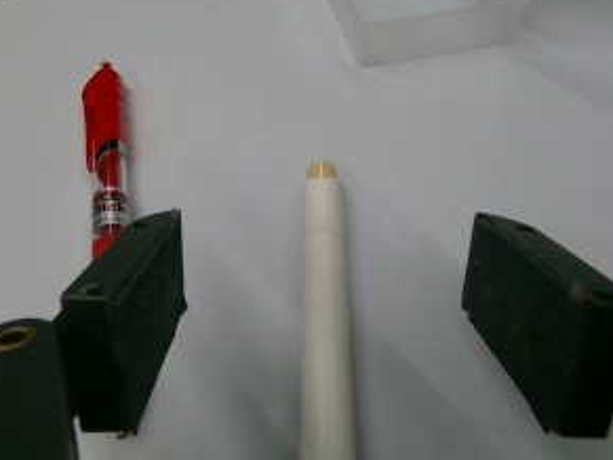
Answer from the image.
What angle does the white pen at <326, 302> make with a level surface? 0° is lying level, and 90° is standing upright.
2 degrees

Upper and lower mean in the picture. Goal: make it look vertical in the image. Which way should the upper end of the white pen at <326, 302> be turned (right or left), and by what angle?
turn it 2 degrees right

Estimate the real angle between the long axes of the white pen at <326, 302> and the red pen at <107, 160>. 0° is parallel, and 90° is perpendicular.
17 degrees

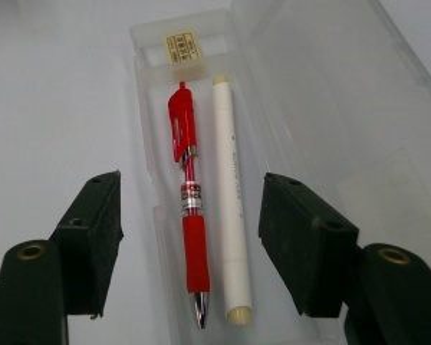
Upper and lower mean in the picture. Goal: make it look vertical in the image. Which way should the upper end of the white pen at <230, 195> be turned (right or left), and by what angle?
turn it 5 degrees right

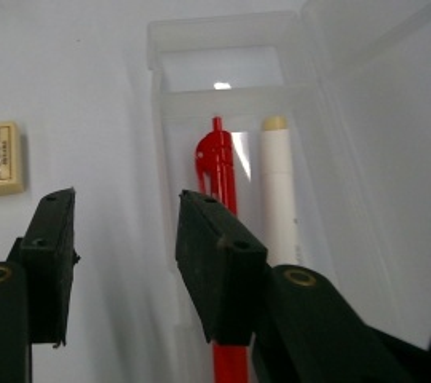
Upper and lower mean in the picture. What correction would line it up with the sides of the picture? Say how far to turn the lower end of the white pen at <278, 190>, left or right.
turn it 4 degrees left

